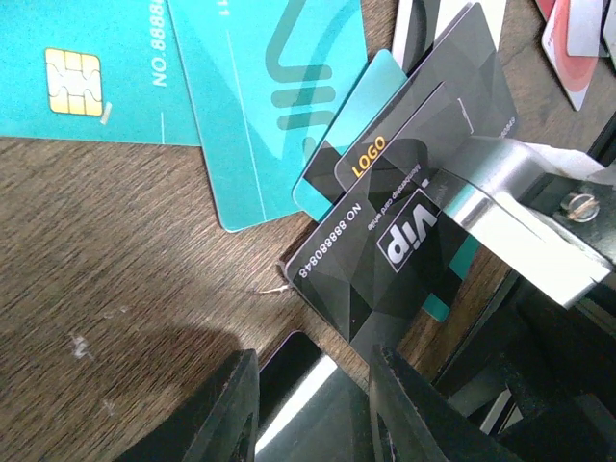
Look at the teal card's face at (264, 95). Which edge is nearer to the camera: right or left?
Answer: left
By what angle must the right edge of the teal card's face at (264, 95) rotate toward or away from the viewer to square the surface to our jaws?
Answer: turn it 35 deg toward the viewer
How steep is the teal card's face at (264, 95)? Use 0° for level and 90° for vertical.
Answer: 0 deg
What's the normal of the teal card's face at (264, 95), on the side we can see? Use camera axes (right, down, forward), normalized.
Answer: [0.56, 0.11, -0.82]
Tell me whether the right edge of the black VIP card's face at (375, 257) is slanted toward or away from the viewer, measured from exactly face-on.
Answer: away
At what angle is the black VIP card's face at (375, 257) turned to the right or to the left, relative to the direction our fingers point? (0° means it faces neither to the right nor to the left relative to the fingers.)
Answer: 34 deg right
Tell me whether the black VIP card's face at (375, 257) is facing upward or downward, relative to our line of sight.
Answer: down
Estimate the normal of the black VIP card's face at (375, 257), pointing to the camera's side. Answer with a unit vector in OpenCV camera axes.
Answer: [0.53, 0.11, -0.84]
